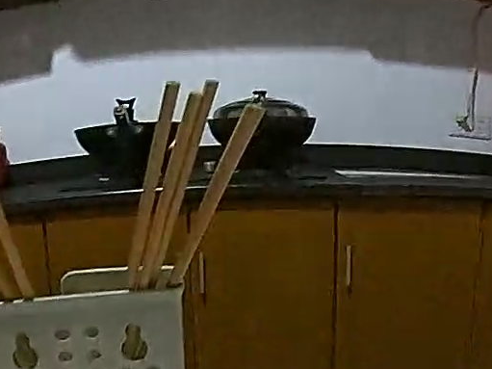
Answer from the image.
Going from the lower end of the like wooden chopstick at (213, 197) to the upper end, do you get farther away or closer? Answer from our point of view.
closer
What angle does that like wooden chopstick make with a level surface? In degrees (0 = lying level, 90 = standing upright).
59°
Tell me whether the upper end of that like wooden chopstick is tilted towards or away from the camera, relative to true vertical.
towards
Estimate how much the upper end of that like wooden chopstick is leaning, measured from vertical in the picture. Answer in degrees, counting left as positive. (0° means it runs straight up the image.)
-24
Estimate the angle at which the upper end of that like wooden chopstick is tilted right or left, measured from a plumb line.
right by 25°
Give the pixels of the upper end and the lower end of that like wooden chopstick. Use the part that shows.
(256, 104) and (171, 291)
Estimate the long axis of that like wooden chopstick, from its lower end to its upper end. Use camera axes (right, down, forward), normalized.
x=0.40, y=-0.84, z=-0.36
